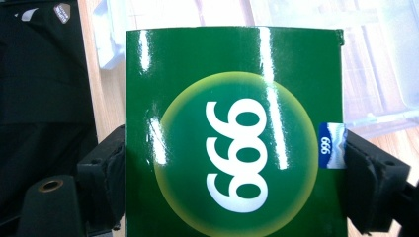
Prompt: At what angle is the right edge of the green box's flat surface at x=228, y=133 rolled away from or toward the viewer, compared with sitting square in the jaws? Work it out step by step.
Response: Normal (right, down, forward): (0.02, 0.00, -1.00)
Line between the fingertips: (1.00, 0.01, 0.01)
Result: 0°.

